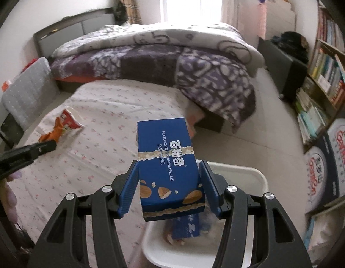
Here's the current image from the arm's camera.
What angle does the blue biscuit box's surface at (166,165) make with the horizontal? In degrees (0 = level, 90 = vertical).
7 degrees

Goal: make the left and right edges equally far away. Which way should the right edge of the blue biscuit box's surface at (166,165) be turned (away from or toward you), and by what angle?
turn it 2 degrees toward me

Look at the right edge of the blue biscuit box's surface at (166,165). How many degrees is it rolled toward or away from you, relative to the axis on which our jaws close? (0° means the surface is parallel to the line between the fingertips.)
3 degrees away from me

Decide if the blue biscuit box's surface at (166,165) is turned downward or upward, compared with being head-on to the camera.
upward

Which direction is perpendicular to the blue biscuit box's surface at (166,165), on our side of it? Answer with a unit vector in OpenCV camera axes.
(0.07, -0.56, -0.83)

